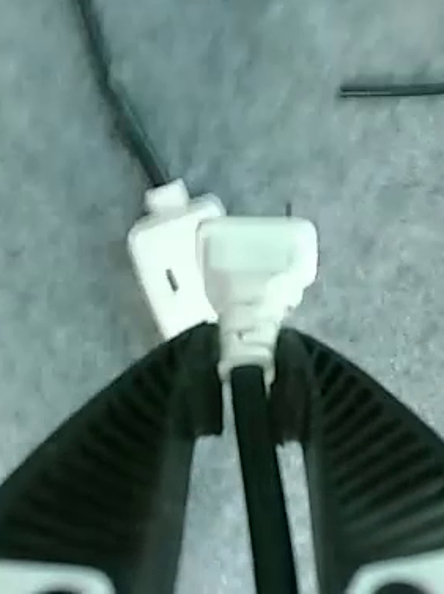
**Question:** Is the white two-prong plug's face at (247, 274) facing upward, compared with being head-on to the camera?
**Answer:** yes

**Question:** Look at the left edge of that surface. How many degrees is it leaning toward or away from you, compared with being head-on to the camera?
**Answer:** away by 8°

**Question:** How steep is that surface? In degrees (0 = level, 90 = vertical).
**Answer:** 49°

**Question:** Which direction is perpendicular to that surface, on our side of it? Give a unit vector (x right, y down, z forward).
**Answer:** [-0.15, -0.49, -0.86]

